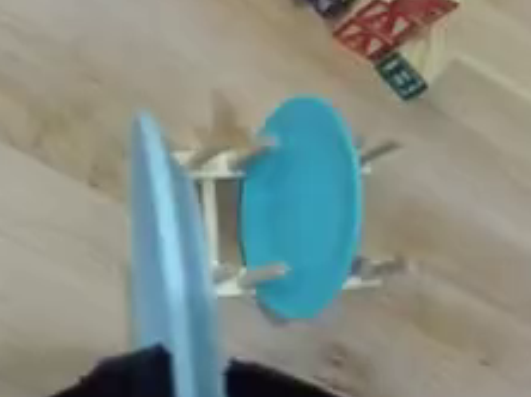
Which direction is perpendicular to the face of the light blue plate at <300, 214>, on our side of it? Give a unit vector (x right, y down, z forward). (-0.87, -0.07, -0.49)
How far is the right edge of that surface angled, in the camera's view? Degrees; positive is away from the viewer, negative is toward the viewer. -58
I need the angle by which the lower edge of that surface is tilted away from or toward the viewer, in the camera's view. 7 deg toward the viewer
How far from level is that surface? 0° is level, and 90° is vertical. 82 deg
